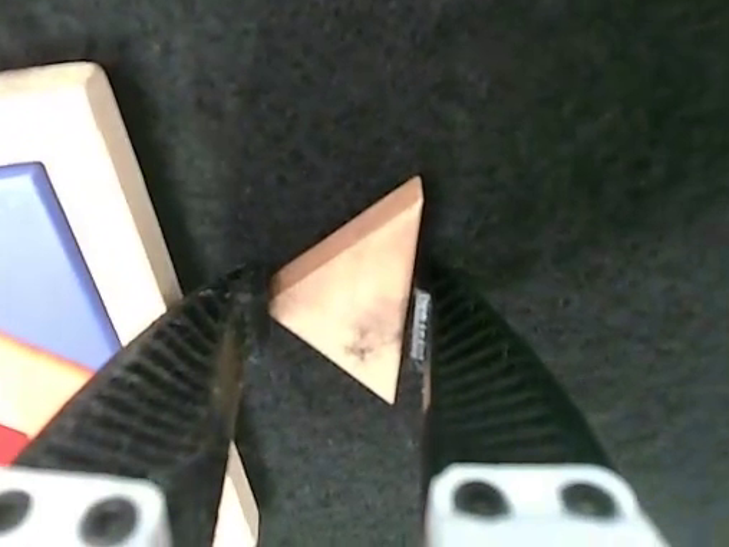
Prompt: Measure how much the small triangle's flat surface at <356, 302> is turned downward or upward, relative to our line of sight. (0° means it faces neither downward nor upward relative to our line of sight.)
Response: down by 45°

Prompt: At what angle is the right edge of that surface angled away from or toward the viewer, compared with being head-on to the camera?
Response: toward by 1°

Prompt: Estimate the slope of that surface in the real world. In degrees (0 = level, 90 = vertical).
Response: 4°

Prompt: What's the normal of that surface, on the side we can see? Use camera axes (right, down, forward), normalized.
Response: [0.00, 0.67, -0.74]

